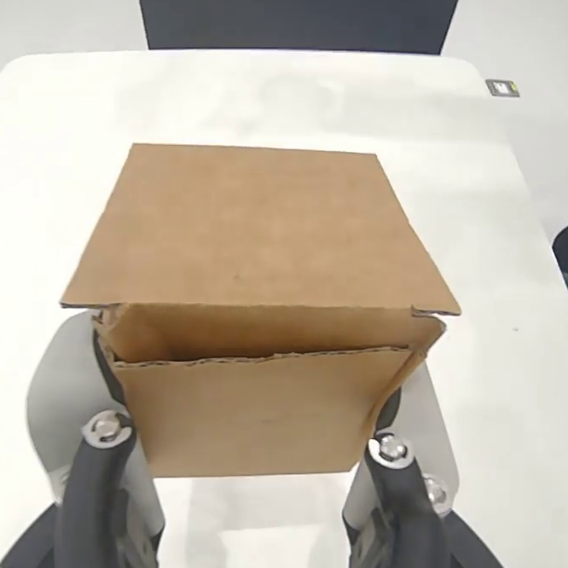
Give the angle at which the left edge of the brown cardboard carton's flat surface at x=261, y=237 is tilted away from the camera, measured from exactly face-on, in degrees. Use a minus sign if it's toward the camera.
-4

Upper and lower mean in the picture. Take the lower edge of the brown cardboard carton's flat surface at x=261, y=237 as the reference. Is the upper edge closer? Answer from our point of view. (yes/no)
no

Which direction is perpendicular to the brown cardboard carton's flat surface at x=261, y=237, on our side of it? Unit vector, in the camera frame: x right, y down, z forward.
(0.08, -0.75, -0.66)

